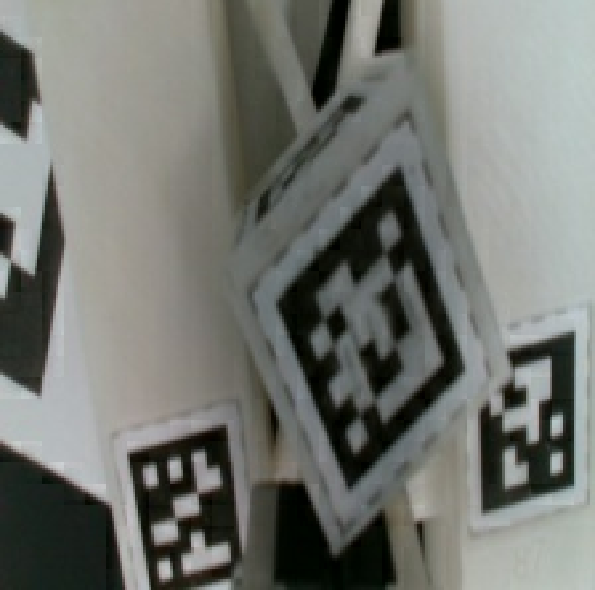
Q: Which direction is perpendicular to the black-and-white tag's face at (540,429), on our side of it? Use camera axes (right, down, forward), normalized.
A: (0.00, 0.24, -0.97)
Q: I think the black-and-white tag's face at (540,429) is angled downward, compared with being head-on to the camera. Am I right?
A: yes
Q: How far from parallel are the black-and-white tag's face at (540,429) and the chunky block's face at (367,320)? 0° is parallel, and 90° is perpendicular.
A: 1°
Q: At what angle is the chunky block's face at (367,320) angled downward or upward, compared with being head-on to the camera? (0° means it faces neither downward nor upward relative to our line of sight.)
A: 16° down
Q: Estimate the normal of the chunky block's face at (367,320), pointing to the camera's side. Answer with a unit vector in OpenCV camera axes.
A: (0.03, 0.25, -0.97)
